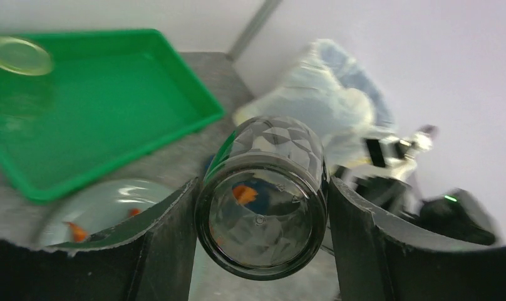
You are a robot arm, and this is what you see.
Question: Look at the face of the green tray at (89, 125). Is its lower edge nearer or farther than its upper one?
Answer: Nearer

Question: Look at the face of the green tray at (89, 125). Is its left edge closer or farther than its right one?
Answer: Closer

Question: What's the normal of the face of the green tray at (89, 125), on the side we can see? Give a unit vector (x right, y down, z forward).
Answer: x=0.58, y=-0.49, z=-0.65

